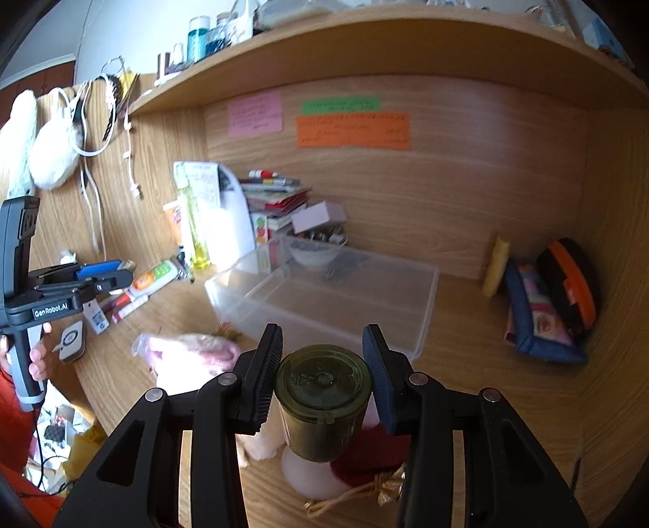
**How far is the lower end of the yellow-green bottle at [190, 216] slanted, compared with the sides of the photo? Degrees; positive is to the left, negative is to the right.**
-13

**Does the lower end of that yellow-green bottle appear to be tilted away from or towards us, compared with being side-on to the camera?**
away from us

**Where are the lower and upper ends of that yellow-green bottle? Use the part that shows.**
[204, 269] and [180, 162]

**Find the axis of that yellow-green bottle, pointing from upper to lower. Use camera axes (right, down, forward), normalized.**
(0.05, 0.88, 0.48)

